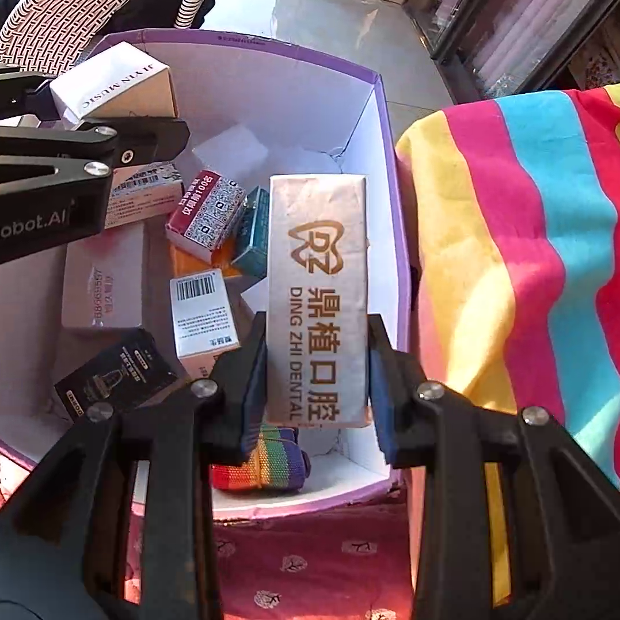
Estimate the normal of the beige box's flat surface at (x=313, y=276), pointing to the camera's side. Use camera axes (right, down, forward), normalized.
[-0.02, 0.00, -1.00]
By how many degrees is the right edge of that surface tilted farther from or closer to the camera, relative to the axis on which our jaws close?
0 degrees
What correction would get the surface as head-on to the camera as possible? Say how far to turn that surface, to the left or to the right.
Turn it 1 degree right
